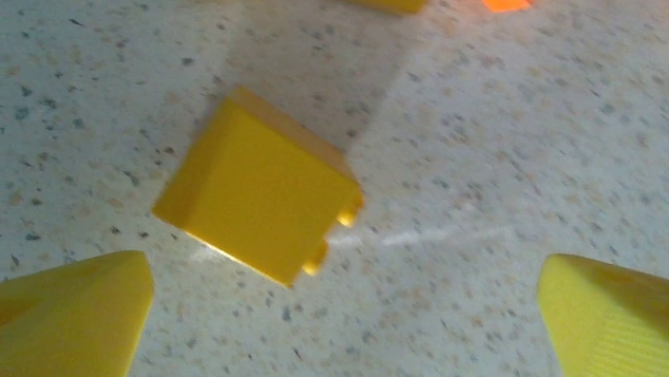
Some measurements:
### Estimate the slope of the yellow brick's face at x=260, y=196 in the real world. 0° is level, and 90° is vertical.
2°

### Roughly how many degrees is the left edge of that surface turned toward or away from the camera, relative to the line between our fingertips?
8° toward

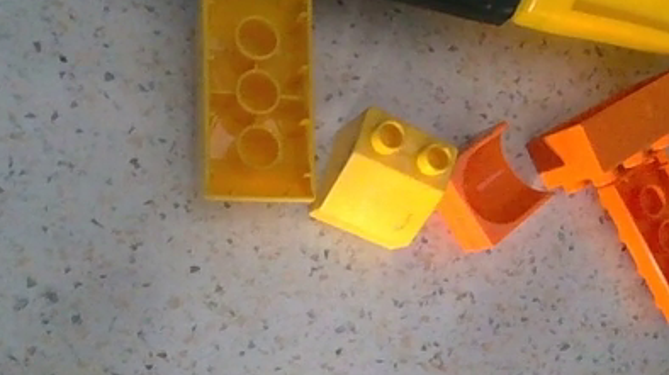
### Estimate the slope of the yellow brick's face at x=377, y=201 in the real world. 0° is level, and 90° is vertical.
48°

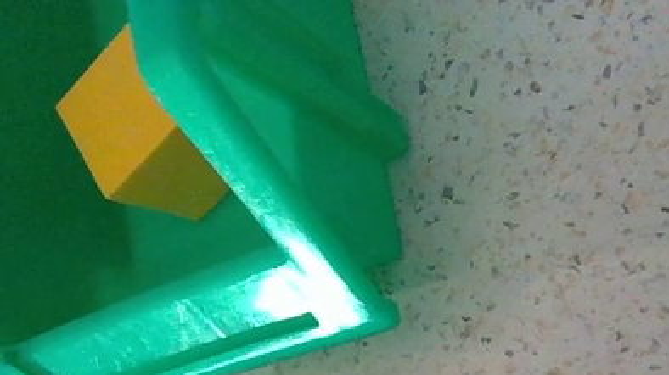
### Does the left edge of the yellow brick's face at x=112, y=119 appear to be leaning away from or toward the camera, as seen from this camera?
away

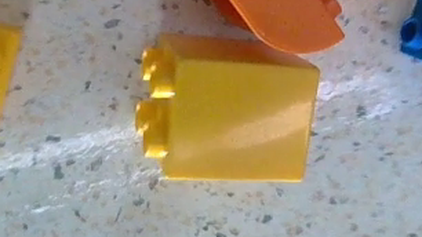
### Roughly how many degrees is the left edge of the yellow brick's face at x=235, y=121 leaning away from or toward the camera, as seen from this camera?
17° toward

